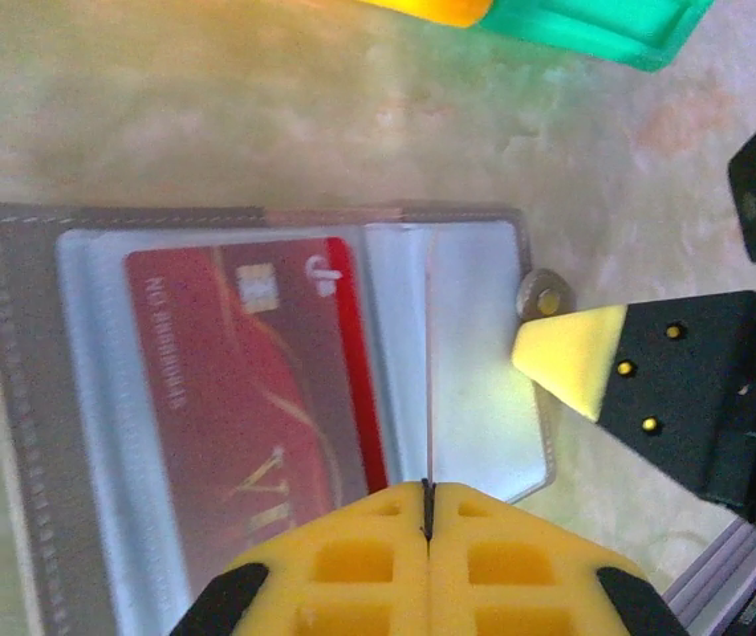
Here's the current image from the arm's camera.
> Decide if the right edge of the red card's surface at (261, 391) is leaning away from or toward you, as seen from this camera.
Away from me.
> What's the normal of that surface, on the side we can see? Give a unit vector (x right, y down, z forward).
(0.59, -0.09, -0.80)
